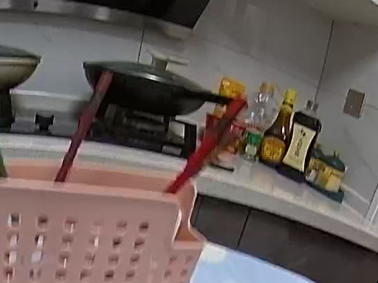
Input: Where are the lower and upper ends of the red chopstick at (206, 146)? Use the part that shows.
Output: (170, 195) and (242, 98)
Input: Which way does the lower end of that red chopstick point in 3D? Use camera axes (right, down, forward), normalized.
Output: [-0.57, 0.82, -0.02]
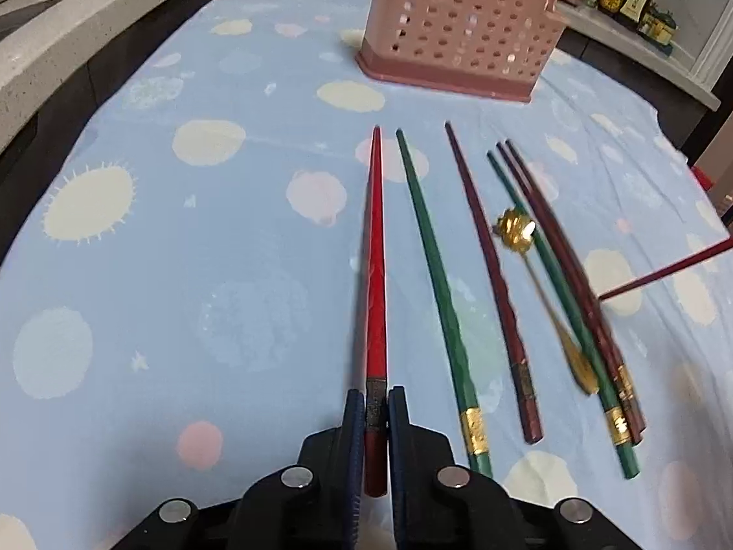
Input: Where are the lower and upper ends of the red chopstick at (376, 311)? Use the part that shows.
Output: (377, 496) and (376, 126)
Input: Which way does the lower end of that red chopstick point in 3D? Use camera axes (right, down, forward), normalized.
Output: [-0.02, 0.68, -0.73]
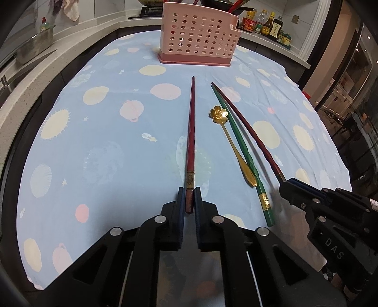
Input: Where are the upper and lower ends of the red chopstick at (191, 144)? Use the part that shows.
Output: (193, 76) and (188, 213)
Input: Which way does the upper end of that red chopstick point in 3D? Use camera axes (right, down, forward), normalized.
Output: [0.03, -0.83, 0.56]
